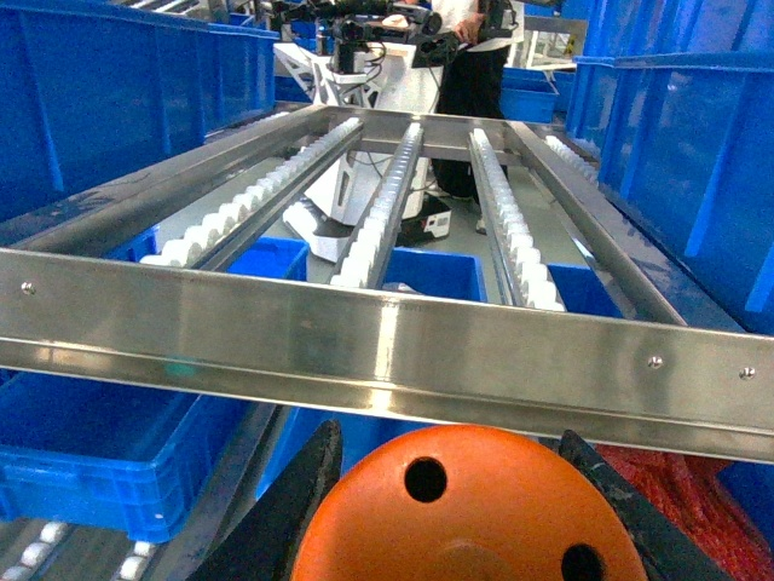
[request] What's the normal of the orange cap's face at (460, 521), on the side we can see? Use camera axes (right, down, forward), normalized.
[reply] (-0.03, -0.60, -0.80)
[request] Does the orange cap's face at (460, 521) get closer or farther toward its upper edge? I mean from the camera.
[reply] farther
